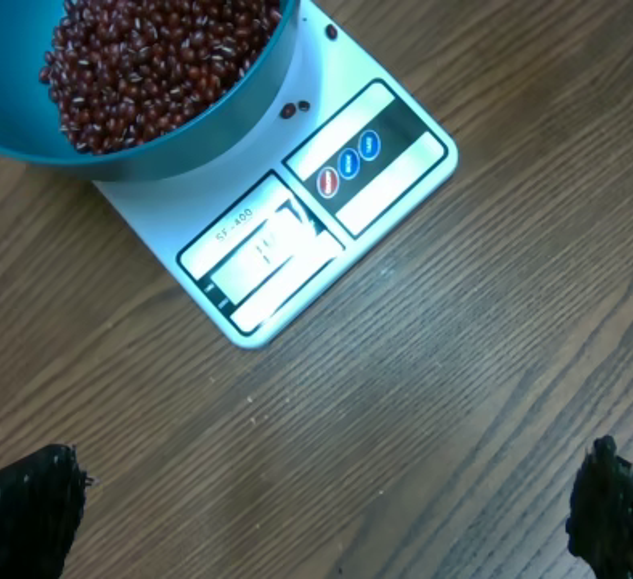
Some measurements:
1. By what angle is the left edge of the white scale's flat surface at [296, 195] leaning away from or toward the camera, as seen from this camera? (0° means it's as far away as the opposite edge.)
6° away.
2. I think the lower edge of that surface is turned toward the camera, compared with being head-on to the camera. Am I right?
Yep.
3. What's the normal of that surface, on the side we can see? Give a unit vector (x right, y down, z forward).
x=-0.06, y=-0.09, z=-0.99
